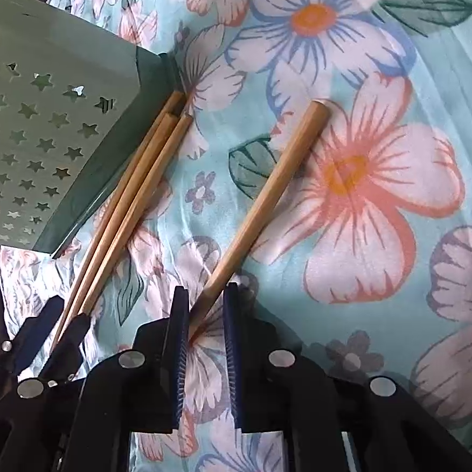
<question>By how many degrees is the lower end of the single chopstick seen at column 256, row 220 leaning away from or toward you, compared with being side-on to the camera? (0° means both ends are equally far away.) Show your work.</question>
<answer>Ends: lower column 183, row 335; upper column 323, row 103
Axis, upper to lower (right, down, forward): (-0.49, 0.81, 0.34)
Result: 19° away</answer>
